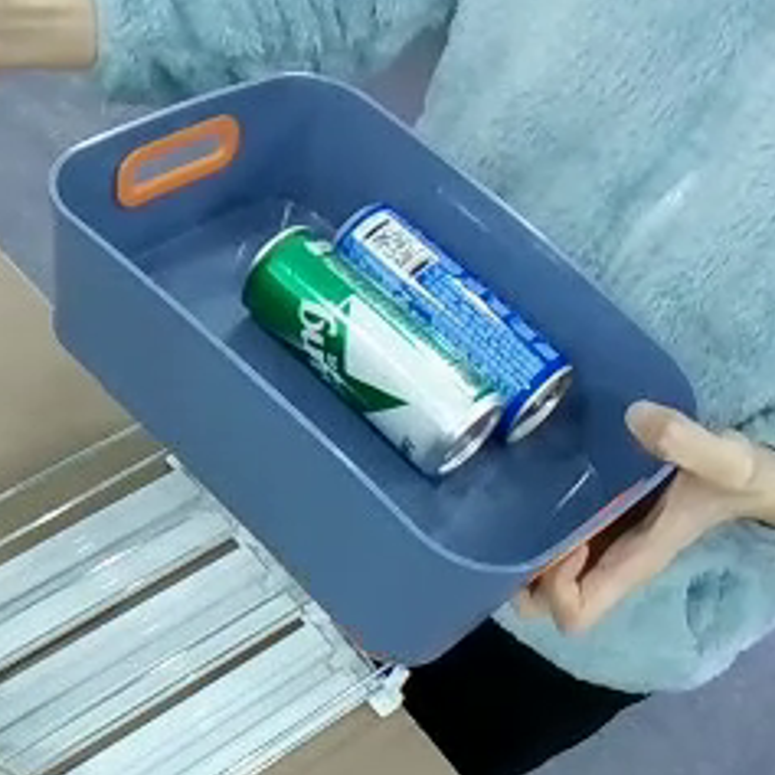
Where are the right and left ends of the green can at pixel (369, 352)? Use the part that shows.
(475, 453) and (260, 254)

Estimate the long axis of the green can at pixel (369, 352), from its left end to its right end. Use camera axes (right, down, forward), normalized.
(0.71, 0.67, -0.23)

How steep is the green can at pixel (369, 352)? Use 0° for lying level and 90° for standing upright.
3°

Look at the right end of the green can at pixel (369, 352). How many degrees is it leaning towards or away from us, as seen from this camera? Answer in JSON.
{"direction": "towards", "degrees": 16}

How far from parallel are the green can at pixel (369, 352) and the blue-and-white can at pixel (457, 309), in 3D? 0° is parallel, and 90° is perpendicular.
1°

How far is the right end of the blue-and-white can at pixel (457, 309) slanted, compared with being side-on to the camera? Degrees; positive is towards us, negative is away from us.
14

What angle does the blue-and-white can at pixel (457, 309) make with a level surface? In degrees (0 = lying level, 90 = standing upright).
2°

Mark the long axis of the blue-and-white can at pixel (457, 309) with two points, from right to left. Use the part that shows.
(561, 403) and (351, 220)

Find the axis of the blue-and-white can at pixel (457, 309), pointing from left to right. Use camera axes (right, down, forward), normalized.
(0.72, 0.65, -0.24)

